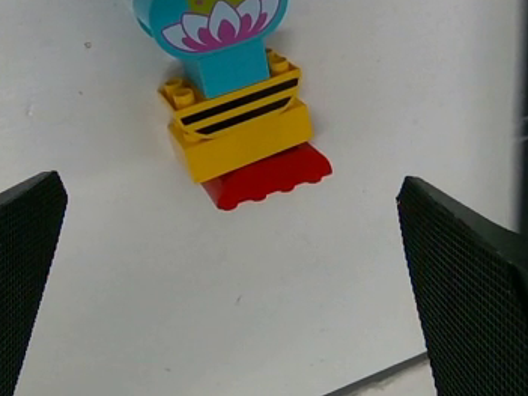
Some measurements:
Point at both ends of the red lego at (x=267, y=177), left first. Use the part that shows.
(x=207, y=198) and (x=327, y=156)
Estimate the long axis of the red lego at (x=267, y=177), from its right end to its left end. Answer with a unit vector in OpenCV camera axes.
(-0.90, 0.33, -0.28)
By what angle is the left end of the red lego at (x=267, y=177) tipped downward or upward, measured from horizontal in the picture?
19 deg down.
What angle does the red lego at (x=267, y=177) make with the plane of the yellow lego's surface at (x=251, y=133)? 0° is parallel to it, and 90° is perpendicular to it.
1 deg.
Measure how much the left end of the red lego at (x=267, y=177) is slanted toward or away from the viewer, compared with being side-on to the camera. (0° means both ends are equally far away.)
18 deg toward.
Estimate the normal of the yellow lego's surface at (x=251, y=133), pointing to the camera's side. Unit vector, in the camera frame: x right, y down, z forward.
(0.40, 0.45, -0.80)
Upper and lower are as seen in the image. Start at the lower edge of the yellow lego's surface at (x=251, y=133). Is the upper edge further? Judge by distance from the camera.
No.
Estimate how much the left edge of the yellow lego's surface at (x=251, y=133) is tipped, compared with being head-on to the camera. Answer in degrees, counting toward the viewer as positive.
24
